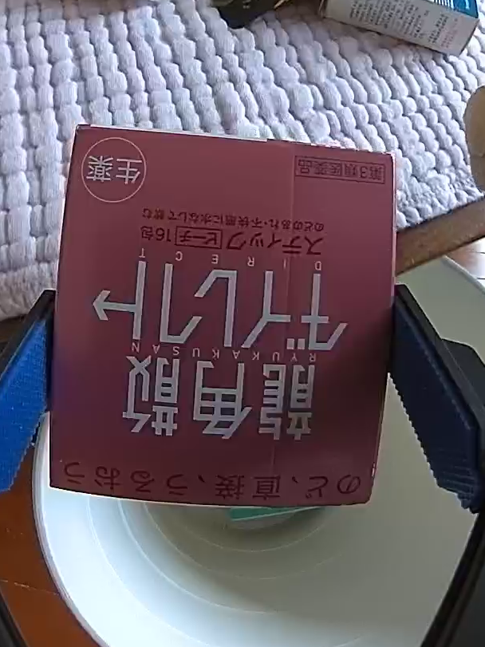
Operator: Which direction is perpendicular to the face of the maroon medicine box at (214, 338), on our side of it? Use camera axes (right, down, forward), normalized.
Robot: (0.11, 0.10, -0.99)
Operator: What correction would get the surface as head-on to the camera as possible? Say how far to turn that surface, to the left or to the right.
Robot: turn it 3° left
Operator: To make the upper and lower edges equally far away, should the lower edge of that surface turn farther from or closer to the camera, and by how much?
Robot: turn it 7° closer to the camera
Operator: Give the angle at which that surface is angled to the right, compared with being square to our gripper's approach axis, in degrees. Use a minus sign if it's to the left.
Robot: 3
